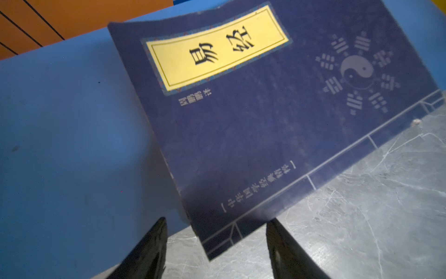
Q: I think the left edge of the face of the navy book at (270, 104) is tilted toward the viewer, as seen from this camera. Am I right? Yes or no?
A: yes
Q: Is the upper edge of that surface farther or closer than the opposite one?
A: farther
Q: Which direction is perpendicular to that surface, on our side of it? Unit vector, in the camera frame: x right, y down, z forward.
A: x=0.10, y=-0.21, z=-0.97
